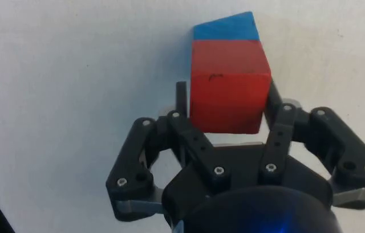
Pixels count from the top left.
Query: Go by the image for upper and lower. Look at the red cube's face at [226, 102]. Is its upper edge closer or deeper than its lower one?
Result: Closer
